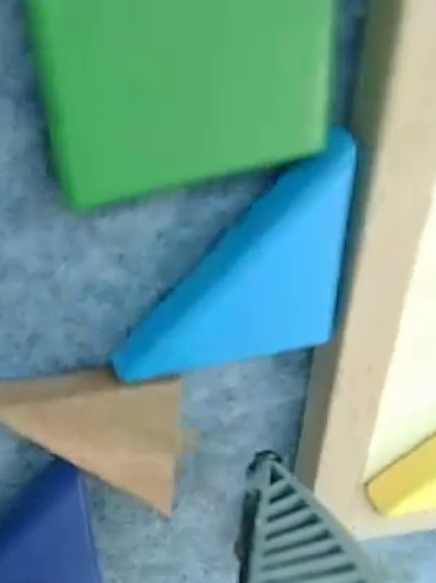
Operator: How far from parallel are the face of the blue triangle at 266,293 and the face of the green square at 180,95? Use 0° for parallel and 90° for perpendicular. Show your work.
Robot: Normal (right, down, forward): (0.28, 0.53, -0.80)
Other normal: (0.33, 0.52, -0.79)
Result: 3 degrees
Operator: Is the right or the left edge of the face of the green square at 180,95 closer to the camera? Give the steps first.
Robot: Normal (right, down, forward): (0.33, 0.52, -0.79)
Result: the left edge
